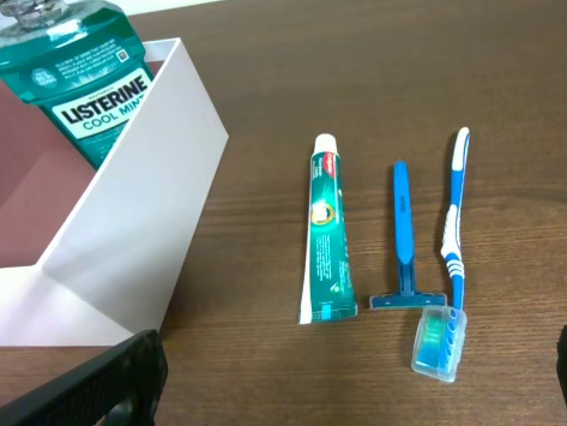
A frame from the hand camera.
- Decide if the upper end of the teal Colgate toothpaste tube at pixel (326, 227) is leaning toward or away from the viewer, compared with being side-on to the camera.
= away
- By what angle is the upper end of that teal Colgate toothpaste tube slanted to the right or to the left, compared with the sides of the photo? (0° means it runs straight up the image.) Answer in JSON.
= {"direction": "left", "degrees": 2}
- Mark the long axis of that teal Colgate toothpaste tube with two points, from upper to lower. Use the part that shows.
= (323, 134) and (328, 322)
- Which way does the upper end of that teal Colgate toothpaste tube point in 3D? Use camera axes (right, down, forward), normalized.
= (0.04, -0.84, 0.54)
